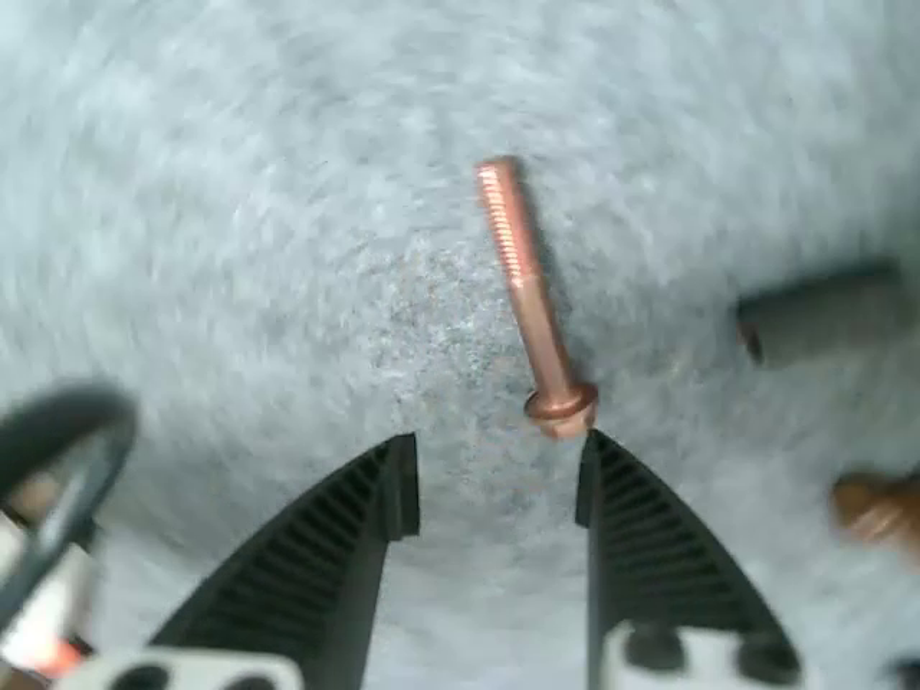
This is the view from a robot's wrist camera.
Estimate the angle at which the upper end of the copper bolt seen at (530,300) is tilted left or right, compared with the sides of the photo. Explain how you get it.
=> Ends: upper (490,160); lower (570,437)
Result: left by 16 degrees
